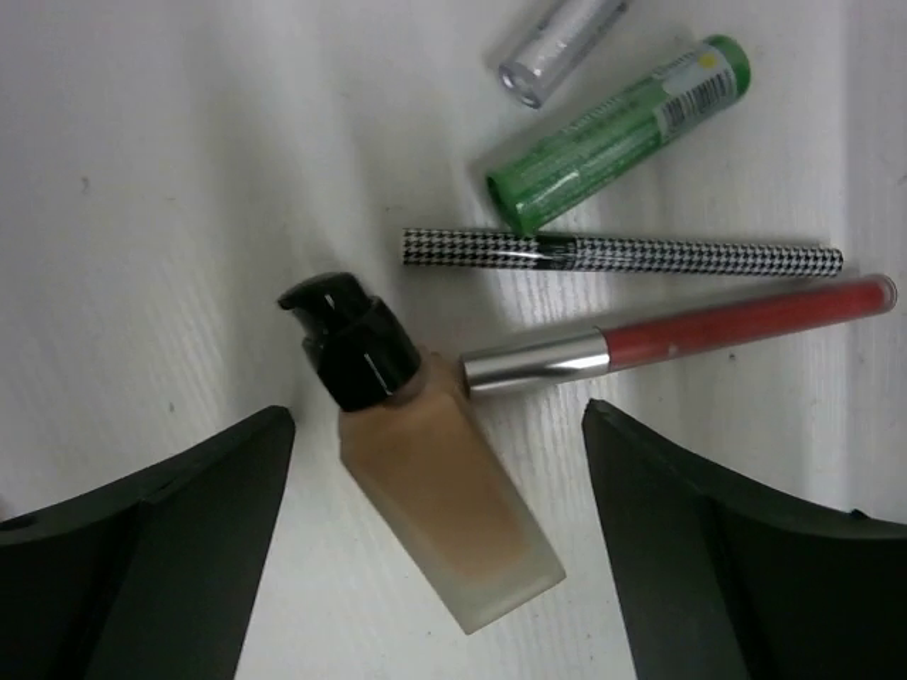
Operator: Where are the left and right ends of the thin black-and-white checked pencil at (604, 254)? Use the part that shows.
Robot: (403, 247) and (843, 264)
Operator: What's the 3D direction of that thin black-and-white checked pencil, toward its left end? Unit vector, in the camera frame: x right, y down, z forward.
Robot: [-0.98, 0.00, -0.22]
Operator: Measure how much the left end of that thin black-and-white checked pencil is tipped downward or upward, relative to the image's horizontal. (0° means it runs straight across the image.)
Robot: 2 degrees up.
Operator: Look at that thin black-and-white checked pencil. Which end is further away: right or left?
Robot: Right.
